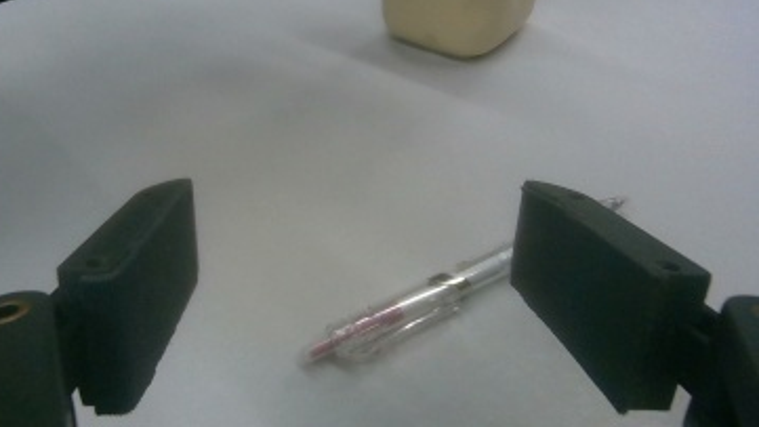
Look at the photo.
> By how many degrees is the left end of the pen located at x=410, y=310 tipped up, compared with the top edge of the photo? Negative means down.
-27
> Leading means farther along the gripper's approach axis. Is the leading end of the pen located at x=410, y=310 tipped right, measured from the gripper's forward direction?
Yes
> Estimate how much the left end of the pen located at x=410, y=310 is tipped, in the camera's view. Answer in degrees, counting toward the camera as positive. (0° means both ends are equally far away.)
19
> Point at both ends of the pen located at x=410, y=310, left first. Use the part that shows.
x=305, y=364 and x=517, y=255
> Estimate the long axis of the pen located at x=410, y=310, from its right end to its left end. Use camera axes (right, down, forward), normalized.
(-0.86, 0.39, -0.34)
